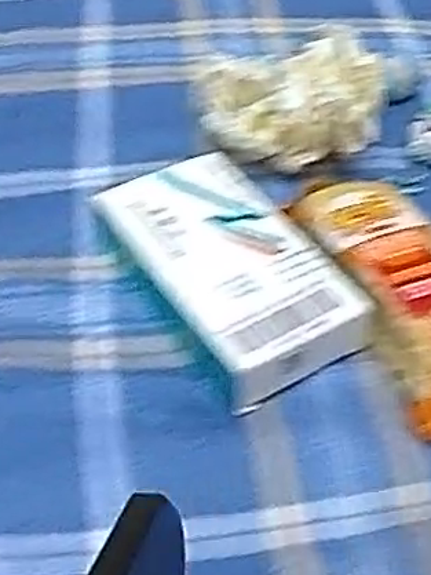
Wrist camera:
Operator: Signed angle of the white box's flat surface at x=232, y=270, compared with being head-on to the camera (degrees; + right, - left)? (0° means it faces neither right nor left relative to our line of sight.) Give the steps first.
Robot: Normal (right, down, forward): x=0.05, y=-0.69, z=-0.72
Result: 5
